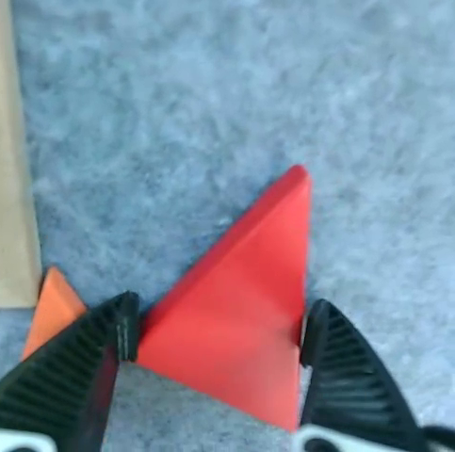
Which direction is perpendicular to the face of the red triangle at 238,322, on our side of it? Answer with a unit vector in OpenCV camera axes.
[0.15, 0.51, -0.84]
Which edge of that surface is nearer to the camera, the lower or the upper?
Upper
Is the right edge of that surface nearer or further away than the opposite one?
Further away
